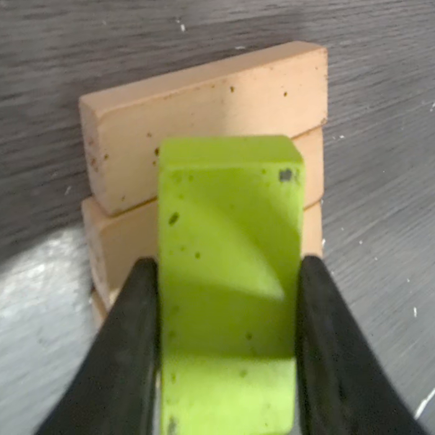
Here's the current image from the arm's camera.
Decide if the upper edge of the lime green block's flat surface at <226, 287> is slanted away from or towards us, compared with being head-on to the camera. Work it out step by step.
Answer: Normal (right, down, forward): x=0.09, y=0.46, z=-0.88
Result: towards
